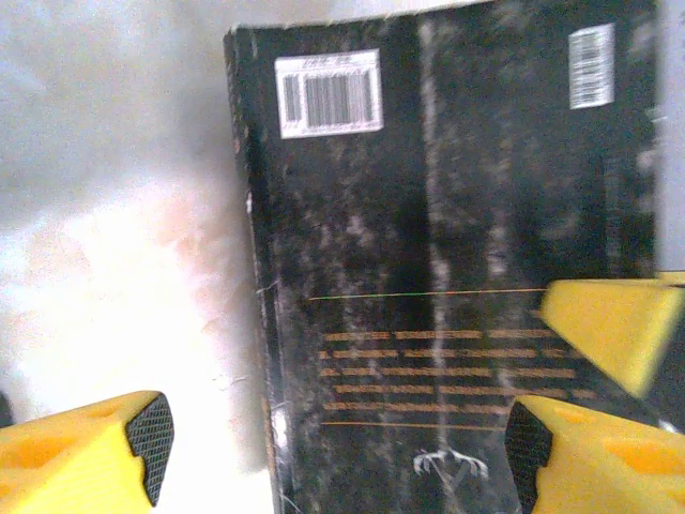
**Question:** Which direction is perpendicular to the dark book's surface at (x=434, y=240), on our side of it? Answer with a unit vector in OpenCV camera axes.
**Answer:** x=-0.16, y=0.11, z=-0.98

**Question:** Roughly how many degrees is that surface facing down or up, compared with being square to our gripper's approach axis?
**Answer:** up by 19 deg

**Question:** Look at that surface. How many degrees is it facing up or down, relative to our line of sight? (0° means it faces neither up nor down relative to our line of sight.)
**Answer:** down by 4 deg

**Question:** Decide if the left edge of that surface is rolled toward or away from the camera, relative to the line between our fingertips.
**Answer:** away from the camera

